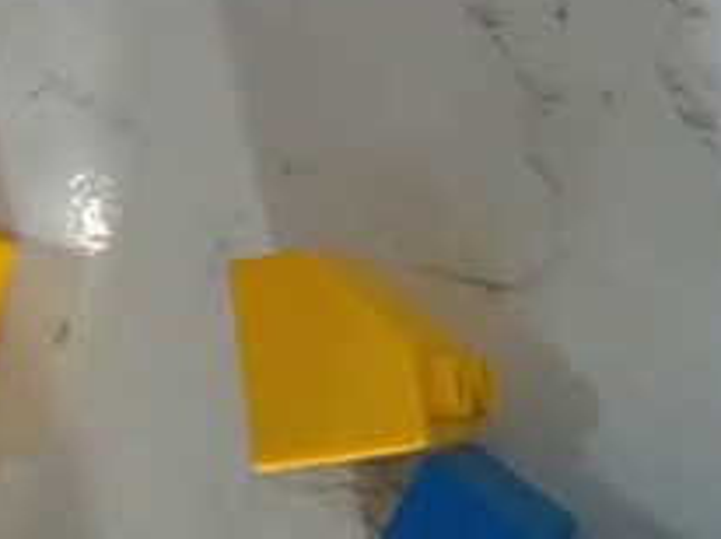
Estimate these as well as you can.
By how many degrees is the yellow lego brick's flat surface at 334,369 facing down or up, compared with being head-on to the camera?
0 degrees

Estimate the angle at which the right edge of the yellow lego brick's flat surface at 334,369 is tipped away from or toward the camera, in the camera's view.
toward the camera by 18 degrees

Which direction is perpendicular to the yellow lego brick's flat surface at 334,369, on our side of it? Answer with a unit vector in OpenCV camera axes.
x=-0.30, y=-0.06, z=-0.95

